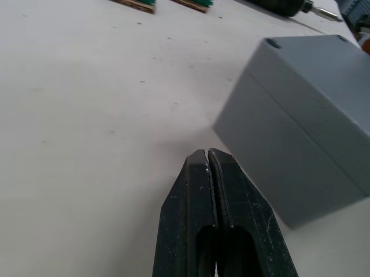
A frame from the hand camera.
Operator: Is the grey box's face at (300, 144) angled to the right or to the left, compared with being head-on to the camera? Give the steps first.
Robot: Normal (right, down, forward): x=-0.79, y=0.26, z=-0.56
Result: Left
